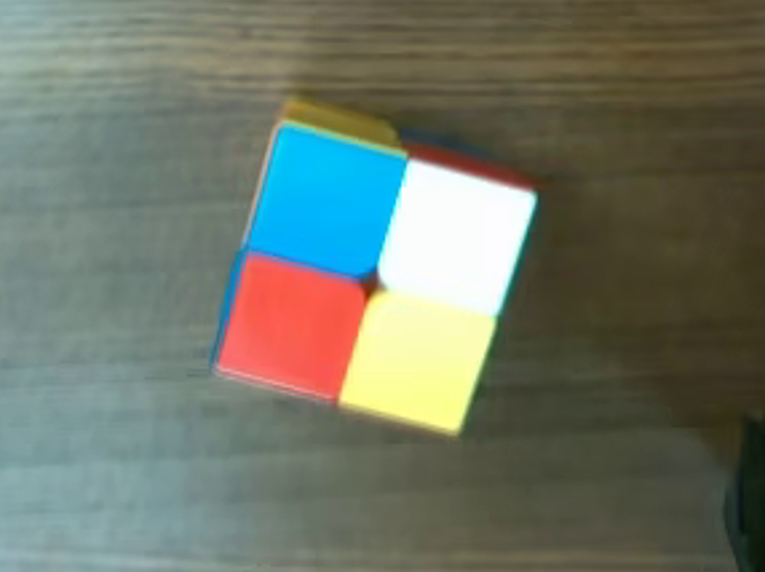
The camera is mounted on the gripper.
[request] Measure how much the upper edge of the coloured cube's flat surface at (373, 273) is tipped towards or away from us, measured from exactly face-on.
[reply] 17° towards
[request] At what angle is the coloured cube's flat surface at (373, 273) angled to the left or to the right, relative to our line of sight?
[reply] 4° right
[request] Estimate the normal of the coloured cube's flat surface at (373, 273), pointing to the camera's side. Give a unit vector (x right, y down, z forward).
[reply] [0.08, 0.31, -0.95]
